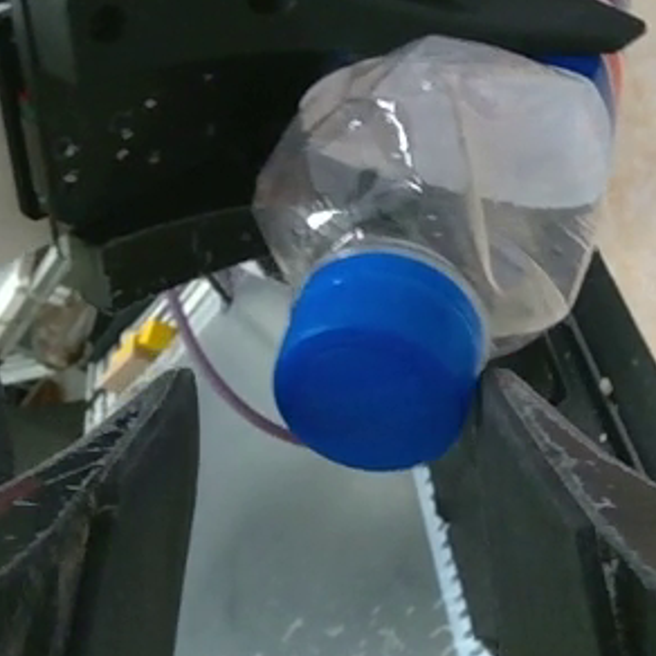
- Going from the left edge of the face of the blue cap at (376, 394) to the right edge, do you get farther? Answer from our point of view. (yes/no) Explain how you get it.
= Normal (right, down, forward): [-0.19, 0.52, -0.83]
Result: No.
